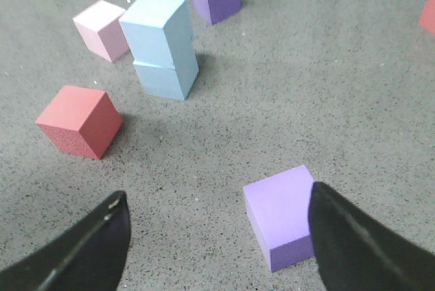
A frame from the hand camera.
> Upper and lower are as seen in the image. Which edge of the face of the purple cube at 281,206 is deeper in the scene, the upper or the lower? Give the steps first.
Normal (right, down, forward): x=-0.13, y=-0.56, z=-0.82
Result: upper
